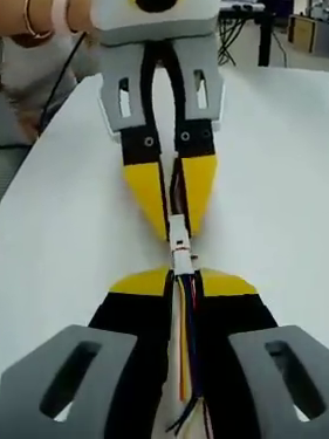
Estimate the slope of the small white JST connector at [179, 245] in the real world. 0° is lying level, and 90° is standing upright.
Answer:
9°
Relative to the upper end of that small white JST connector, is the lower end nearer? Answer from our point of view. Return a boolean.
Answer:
True
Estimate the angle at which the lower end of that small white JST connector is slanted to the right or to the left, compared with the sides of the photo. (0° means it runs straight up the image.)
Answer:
7° to the right
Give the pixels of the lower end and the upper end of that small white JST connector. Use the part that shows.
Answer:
[183, 275] and [176, 214]
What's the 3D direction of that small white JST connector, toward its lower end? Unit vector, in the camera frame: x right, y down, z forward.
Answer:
x=0.04, y=0.67, z=-0.75
